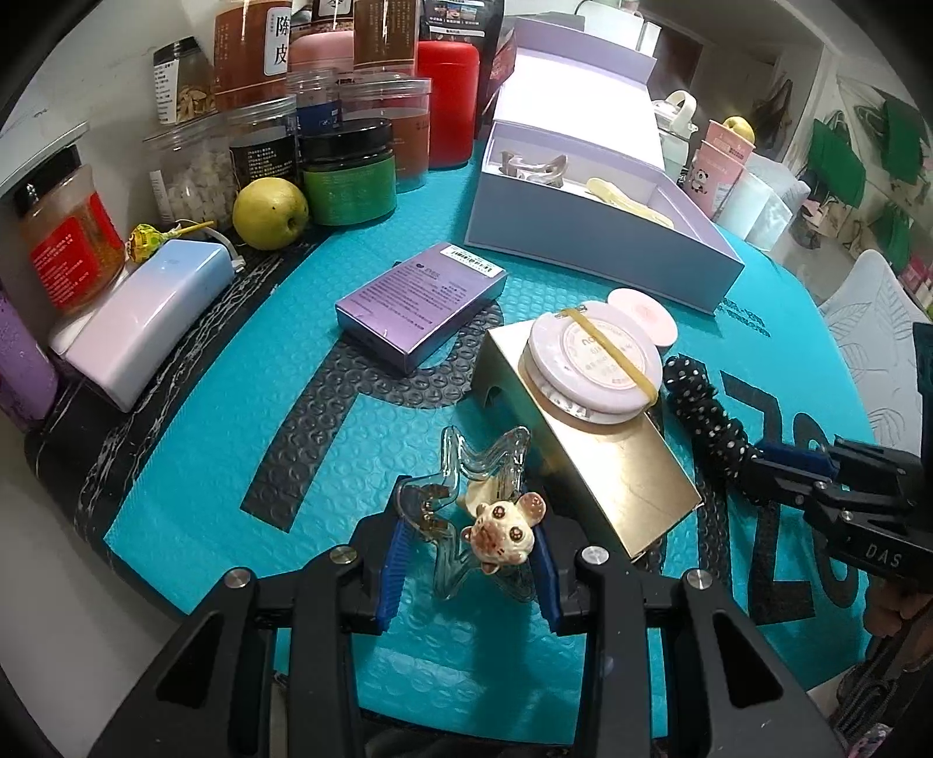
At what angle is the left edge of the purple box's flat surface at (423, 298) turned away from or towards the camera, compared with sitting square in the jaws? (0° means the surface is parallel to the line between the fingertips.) towards by 8 degrees
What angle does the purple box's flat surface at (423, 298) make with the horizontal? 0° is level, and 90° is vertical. 3 degrees
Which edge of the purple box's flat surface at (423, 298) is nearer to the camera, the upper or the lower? lower
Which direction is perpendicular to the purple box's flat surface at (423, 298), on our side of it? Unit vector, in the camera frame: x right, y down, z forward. x=0.16, y=-0.60, z=-0.78
